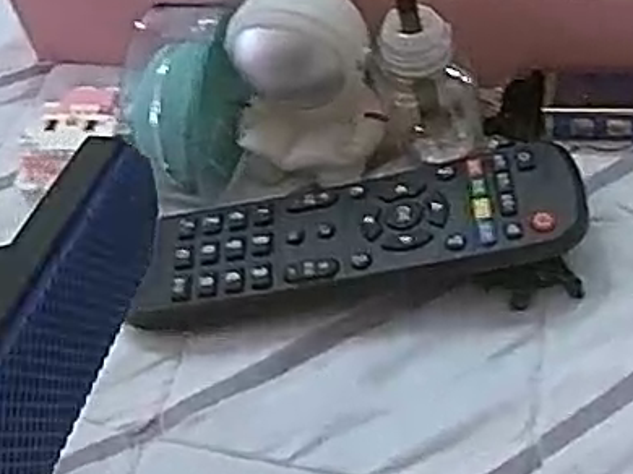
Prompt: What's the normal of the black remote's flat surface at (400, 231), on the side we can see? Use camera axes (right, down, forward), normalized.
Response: x=-0.29, y=-0.62, z=-0.73

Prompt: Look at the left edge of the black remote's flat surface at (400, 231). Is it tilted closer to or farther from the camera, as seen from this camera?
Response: farther from the camera

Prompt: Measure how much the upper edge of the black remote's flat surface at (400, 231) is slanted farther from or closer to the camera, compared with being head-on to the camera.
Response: 40 deg farther from the camera

